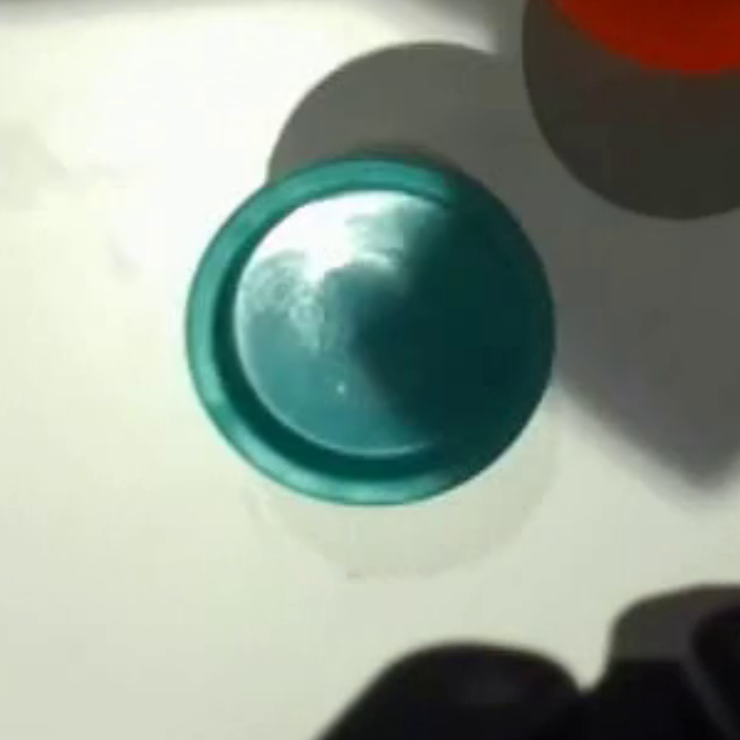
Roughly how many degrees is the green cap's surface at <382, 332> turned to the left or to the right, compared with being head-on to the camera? 8° to the left
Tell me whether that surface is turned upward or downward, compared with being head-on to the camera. downward
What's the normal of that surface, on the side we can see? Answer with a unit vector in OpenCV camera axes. x=-0.14, y=0.29, z=-0.95
